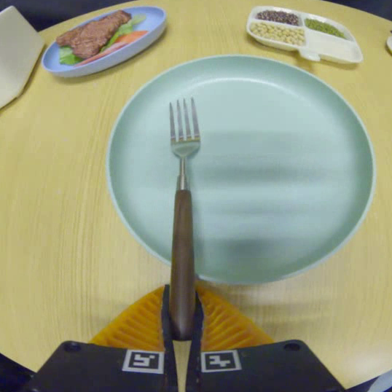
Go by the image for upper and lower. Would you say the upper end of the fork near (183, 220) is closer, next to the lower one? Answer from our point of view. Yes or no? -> no
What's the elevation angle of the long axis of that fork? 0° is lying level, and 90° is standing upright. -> 18 deg
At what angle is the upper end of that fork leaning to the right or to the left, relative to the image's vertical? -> to the right by 1 deg
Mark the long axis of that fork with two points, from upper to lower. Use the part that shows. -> (185, 98) and (182, 339)
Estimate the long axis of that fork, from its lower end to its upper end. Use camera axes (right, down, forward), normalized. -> [-0.02, -0.82, 0.57]
